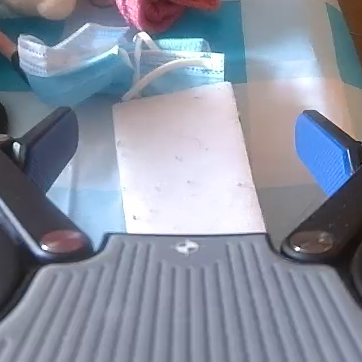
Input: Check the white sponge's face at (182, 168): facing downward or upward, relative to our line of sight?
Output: Upward.
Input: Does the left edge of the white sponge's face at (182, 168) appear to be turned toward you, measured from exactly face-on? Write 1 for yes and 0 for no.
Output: 0
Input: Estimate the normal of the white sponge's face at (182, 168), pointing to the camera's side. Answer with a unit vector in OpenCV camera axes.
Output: x=-0.16, y=-0.22, z=-0.96
